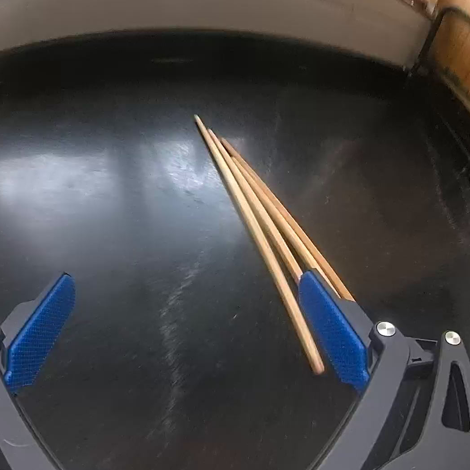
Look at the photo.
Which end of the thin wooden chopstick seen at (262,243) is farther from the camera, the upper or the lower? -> The upper end.
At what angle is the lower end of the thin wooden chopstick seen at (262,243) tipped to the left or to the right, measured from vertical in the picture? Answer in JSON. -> {"direction": "right", "degrees": 26}
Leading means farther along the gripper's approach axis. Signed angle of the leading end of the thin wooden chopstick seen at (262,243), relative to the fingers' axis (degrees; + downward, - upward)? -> -42
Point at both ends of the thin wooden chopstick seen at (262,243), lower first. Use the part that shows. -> (320,373) and (194,115)
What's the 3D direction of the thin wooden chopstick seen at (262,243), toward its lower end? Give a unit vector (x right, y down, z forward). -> x=0.40, y=0.86, z=-0.32
